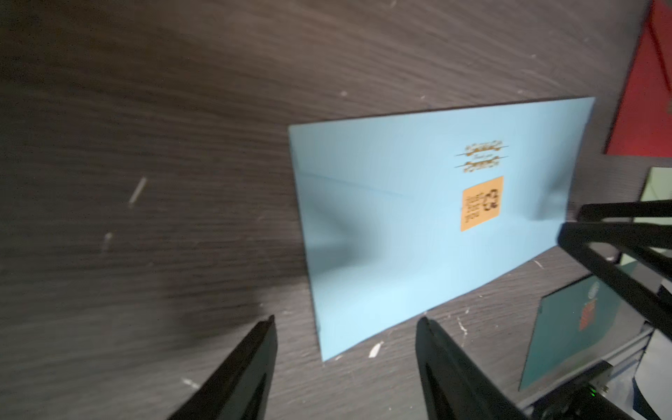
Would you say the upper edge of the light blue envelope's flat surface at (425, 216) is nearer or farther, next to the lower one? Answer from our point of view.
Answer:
Nearer.
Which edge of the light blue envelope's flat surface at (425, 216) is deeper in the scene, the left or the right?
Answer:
The right edge.
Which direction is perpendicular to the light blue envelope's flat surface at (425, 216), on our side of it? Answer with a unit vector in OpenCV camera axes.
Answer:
(0.39, 0.28, -0.88)
